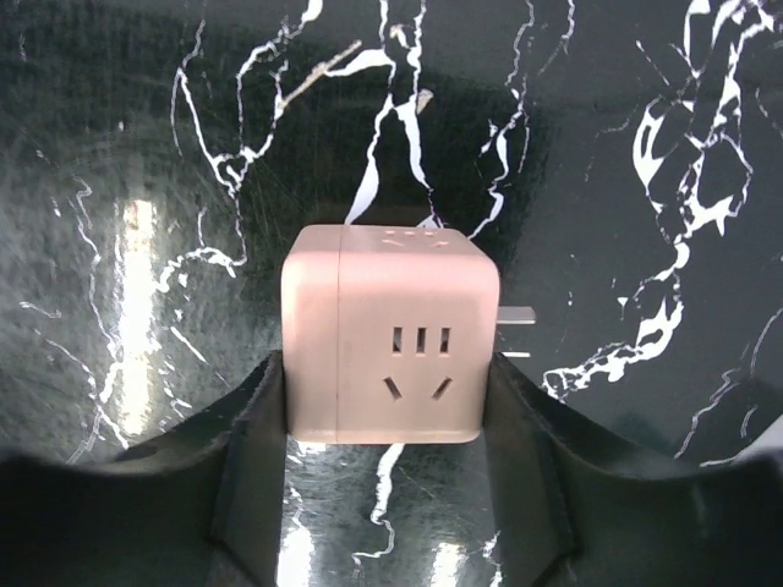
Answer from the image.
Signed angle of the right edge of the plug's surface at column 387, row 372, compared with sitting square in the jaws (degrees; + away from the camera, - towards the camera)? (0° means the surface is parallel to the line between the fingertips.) 5
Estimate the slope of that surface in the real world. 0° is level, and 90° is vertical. 2°
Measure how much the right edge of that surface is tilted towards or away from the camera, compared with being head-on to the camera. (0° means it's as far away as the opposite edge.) 4° away from the camera
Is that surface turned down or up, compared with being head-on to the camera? down
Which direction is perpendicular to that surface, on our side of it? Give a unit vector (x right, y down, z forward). [0.08, 0.28, -0.96]
